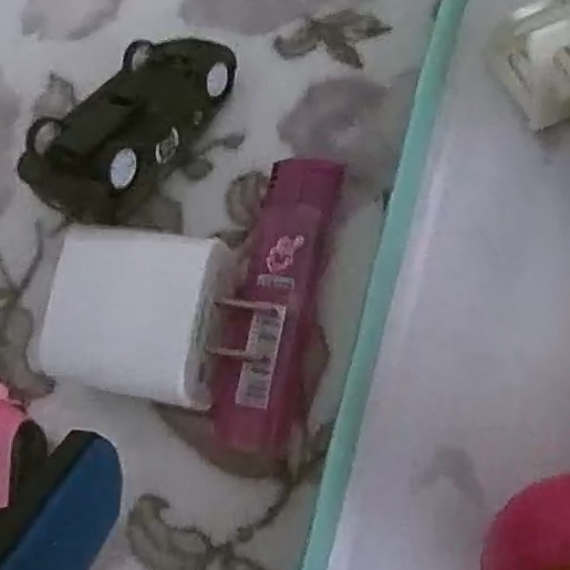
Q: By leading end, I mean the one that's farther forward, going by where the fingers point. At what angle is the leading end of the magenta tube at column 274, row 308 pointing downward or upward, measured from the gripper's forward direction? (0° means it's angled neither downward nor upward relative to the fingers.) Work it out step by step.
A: Ends: upper column 309, row 155; lower column 243, row 461
Axis, lower to upper (right, down, forward): (0.21, -0.95, 0.25)
Fingers: (0.15, -0.32, 0.93)
Result: up by 55°
